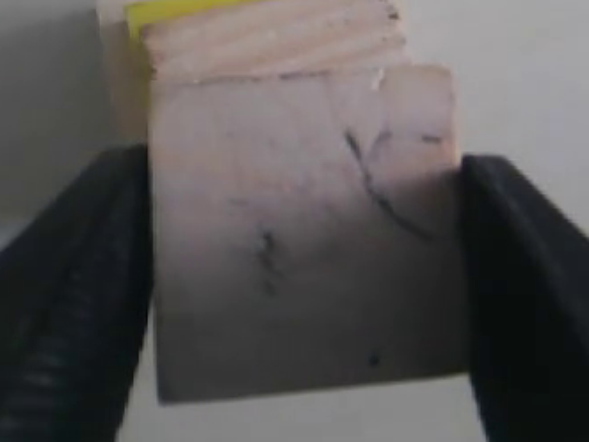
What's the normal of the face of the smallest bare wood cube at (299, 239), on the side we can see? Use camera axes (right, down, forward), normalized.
[0.12, 0.15, -0.98]
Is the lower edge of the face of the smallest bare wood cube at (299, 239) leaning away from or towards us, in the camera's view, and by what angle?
10° away
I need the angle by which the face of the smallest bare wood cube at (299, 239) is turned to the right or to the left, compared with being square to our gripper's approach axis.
8° right
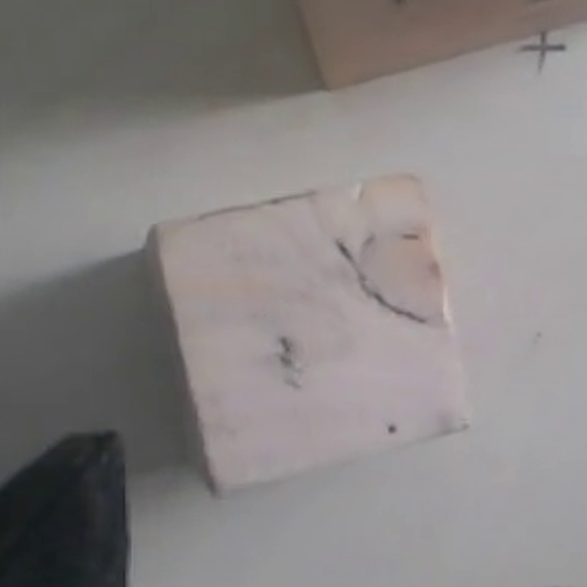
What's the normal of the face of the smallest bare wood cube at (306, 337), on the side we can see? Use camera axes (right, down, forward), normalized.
[0.19, -0.05, -0.98]
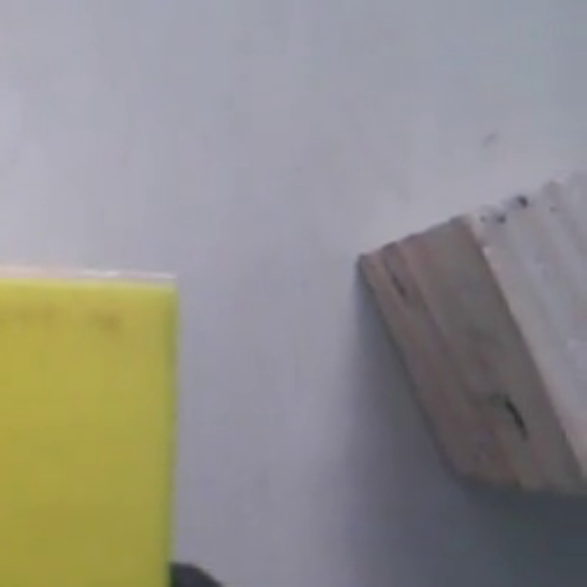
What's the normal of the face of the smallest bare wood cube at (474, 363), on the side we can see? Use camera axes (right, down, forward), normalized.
[-0.88, 0.34, -0.33]
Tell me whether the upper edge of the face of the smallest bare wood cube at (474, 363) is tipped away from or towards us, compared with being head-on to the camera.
Towards
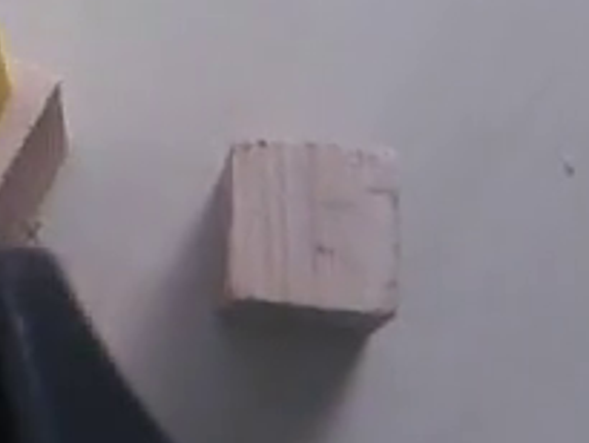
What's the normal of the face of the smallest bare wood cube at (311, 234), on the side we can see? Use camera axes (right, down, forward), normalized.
[0.10, -0.21, -0.97]
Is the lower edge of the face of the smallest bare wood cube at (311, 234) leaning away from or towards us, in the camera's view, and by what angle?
11° towards
